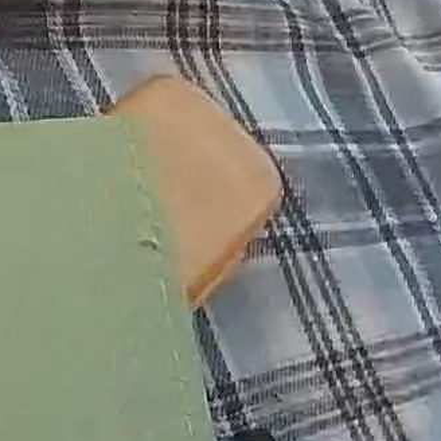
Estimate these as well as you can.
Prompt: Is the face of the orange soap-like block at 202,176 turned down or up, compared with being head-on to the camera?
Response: up

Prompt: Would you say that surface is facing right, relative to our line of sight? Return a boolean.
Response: true

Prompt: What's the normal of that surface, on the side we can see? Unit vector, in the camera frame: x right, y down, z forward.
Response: (0.53, -0.49, -0.70)

